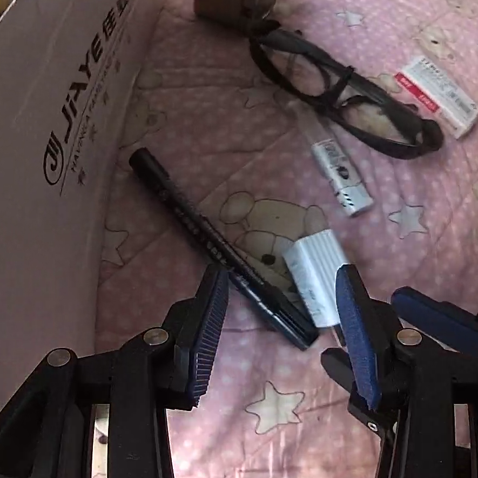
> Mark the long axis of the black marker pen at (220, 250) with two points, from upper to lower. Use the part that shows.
(133, 152) and (312, 342)
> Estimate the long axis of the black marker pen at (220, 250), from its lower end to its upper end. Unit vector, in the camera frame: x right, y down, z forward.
[-0.69, -0.72, 0.11]
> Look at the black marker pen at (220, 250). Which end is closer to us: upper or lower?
lower
